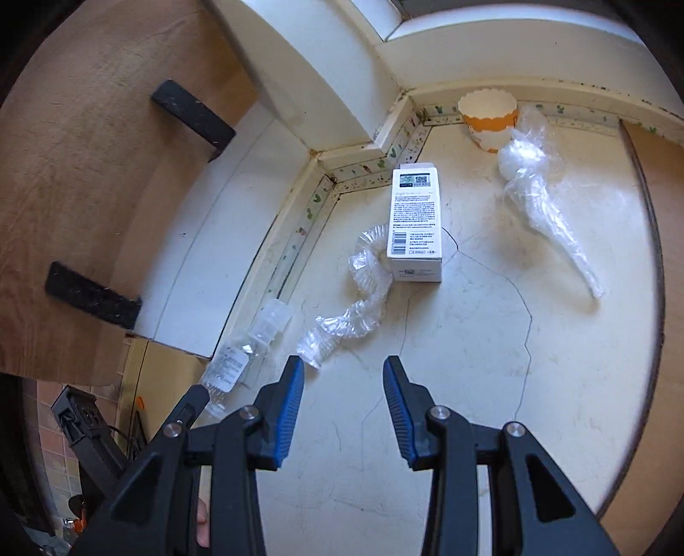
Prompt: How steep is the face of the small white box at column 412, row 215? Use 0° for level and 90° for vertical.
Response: 16 deg

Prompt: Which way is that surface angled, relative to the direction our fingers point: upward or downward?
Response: up

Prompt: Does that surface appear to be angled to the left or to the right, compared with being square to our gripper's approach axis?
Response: left

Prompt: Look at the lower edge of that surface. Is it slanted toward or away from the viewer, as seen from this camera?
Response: toward

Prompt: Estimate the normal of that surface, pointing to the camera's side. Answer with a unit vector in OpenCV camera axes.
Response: [-0.32, -0.42, -0.85]

